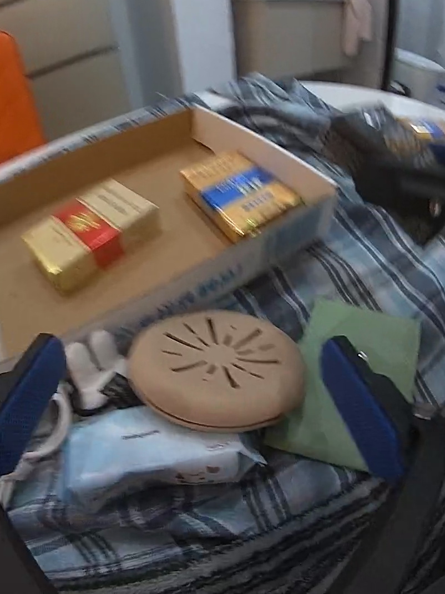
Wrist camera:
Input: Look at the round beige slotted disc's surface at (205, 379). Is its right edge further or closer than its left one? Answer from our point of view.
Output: Further.
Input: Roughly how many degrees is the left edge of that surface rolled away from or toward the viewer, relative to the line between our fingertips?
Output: Toward by 7 degrees.
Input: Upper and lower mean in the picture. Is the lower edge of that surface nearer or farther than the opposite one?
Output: Nearer.
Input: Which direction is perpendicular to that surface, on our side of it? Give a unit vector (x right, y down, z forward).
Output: [0.17, -0.87, -0.46]
